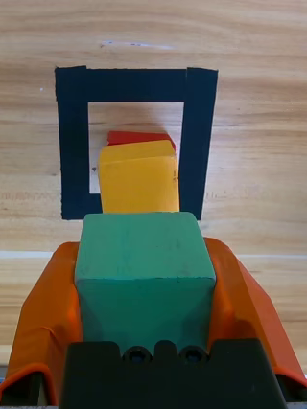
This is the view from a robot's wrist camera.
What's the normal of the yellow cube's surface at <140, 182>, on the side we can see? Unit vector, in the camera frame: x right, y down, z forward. [0.05, 0.34, -0.94]
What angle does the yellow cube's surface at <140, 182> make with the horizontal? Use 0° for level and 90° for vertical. 2 degrees.
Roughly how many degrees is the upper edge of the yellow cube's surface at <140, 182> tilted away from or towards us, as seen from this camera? Towards us by 17 degrees.
